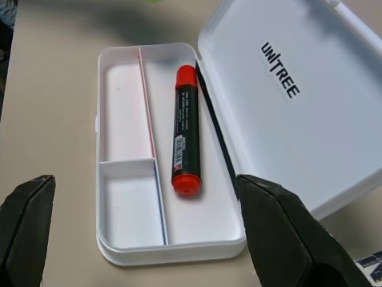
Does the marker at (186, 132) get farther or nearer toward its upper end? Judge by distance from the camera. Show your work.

Ends: upper (187, 65); lower (184, 196)
Axis, lower to upper (right, down, forward): [0.00, -0.73, 0.68]
Result: Farther

